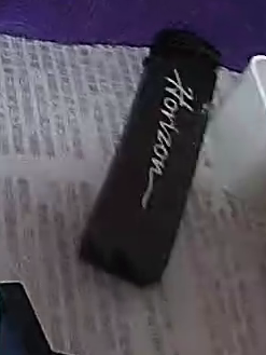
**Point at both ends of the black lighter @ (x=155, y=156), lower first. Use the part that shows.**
(x=115, y=278) and (x=189, y=32)

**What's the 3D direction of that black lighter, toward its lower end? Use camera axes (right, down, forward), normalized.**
[-0.26, 0.77, -0.58]

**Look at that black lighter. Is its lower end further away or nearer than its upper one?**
nearer

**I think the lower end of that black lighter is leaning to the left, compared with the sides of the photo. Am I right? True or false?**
true

